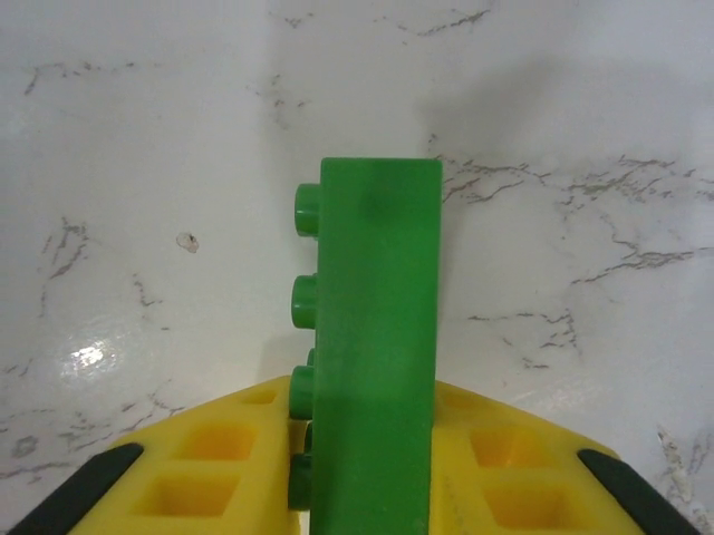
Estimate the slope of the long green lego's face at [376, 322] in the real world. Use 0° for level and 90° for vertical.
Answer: 10 deg
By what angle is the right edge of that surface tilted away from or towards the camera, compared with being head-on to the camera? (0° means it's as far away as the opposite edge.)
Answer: 1 deg towards
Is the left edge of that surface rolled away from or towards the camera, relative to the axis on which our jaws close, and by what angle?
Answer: 3 deg away
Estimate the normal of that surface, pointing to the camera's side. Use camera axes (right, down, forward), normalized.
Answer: x=-0.06, y=0.02, z=-1.00
